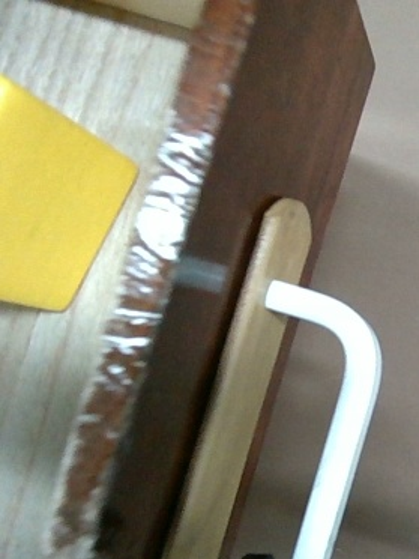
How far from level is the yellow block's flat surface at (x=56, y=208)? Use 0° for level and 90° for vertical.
86°

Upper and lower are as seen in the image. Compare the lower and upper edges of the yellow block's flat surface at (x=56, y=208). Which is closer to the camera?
Upper

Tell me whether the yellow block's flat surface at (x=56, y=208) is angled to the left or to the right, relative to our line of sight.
Right

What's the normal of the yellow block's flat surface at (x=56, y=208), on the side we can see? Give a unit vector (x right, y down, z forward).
x=0.78, y=0.32, z=-0.54

